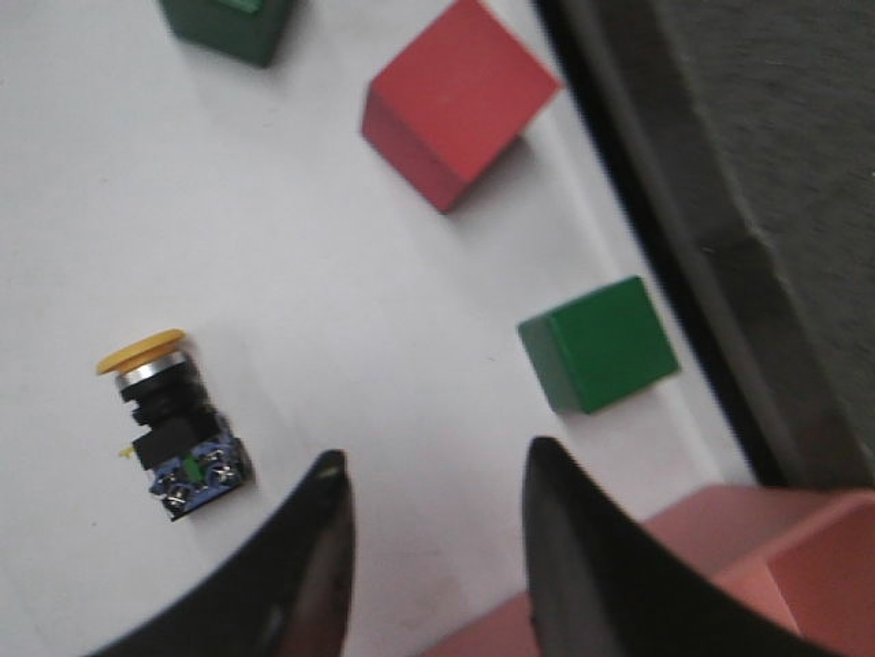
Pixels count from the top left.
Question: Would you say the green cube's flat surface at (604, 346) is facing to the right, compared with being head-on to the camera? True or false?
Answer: true

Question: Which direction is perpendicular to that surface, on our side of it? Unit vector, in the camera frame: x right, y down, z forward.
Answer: [0.13, -0.03, -0.99]

